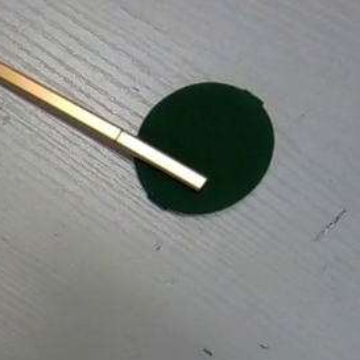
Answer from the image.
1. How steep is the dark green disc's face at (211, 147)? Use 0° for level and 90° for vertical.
2 degrees
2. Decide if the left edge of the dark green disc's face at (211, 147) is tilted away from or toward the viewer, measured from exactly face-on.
Toward
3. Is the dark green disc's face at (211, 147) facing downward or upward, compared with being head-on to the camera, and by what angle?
Up by 10 degrees
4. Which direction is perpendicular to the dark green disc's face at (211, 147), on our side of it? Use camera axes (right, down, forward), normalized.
(0.11, -0.12, -0.99)
